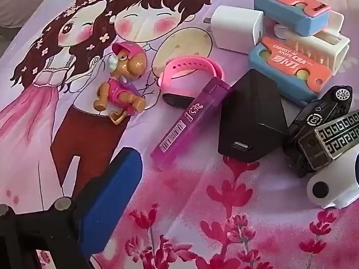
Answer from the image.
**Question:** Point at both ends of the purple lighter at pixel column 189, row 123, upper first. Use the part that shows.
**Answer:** column 223, row 80 and column 156, row 166

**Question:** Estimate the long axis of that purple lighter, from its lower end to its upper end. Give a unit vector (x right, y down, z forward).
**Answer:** x=0.61, y=-0.77, z=-0.20

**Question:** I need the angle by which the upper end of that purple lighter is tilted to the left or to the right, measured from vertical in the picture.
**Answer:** 38 degrees to the right

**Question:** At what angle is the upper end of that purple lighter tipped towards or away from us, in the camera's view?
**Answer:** 9 degrees towards us

